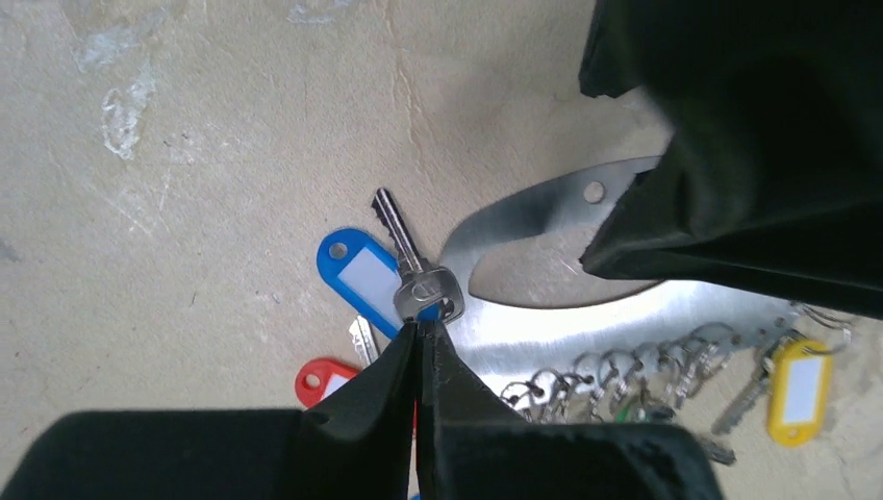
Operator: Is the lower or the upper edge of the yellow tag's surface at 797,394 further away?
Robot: The lower edge.
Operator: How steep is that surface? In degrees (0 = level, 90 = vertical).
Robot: 2 degrees.
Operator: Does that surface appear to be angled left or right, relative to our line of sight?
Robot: Right.
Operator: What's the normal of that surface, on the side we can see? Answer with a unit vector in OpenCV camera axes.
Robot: x=0.08, y=0.23, z=-0.97
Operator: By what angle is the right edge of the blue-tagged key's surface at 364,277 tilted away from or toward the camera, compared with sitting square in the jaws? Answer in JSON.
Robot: {"direction": "away", "degrees": 2}
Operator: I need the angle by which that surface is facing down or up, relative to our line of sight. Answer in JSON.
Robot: {"direction": "down", "degrees": 15}
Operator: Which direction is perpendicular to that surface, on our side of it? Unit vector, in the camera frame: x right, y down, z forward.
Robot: x=0.04, y=0.19, z=-0.98
